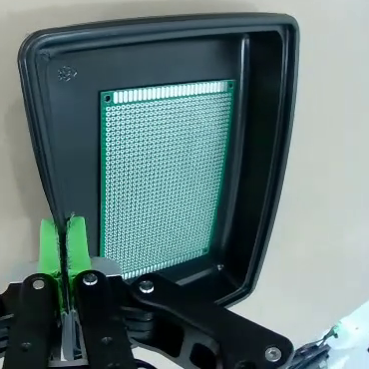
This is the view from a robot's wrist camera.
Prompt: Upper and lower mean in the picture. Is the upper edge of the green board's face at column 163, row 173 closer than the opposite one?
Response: yes

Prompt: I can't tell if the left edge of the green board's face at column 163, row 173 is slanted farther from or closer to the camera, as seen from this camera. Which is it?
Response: closer

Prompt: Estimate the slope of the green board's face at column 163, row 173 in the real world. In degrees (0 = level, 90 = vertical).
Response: 1°

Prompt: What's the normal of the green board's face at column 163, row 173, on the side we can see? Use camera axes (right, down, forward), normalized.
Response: x=0.49, y=0.46, z=-0.74

